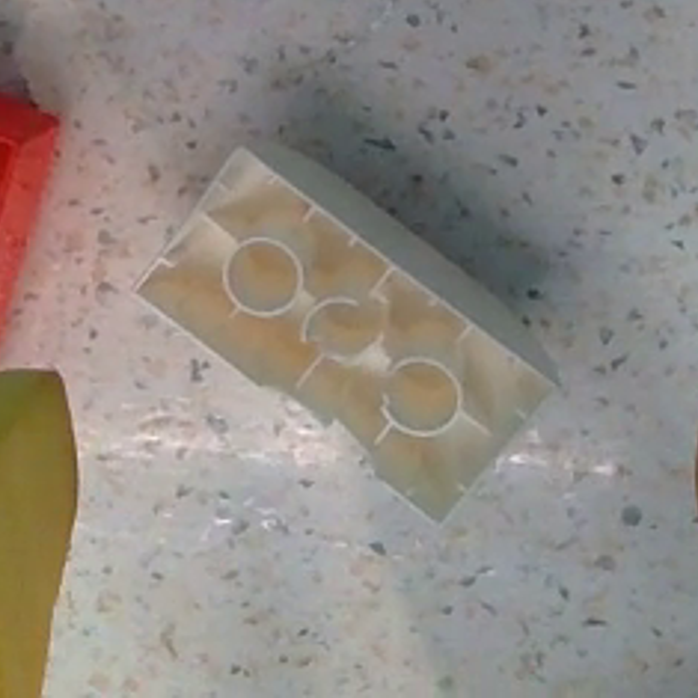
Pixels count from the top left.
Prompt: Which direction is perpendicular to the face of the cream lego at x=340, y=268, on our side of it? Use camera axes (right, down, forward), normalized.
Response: (-0.12, 0.40, -0.91)

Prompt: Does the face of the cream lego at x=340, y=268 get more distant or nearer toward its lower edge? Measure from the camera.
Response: More distant.

